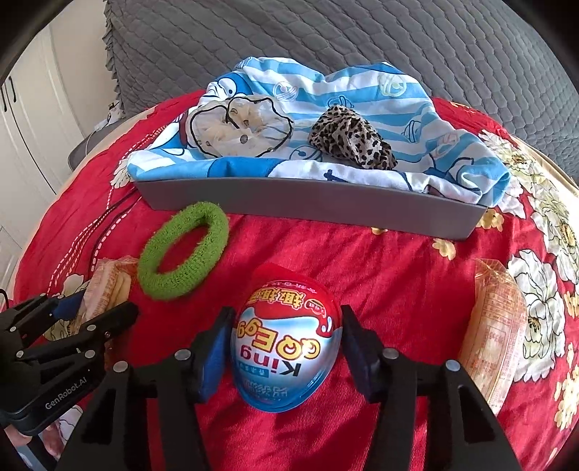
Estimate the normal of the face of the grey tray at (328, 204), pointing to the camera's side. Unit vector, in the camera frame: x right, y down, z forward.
[-0.22, 0.77, -0.60]
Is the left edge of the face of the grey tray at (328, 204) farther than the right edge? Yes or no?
Yes.
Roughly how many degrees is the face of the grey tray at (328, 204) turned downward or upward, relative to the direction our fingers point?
42 degrees down.
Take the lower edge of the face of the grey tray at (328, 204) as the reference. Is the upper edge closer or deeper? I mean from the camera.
Closer.
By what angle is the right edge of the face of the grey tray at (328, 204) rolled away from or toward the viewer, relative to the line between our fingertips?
13 degrees toward.
